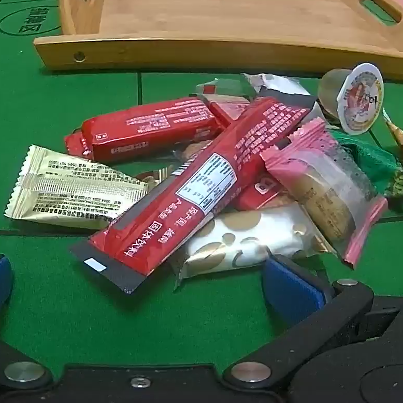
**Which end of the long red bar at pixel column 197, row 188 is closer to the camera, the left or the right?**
The left end

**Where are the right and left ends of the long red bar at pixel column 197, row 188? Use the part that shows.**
column 294, row 93 and column 96, row 280

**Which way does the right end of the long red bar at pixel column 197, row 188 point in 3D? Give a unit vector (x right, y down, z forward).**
x=0.62, y=-0.60, z=0.51

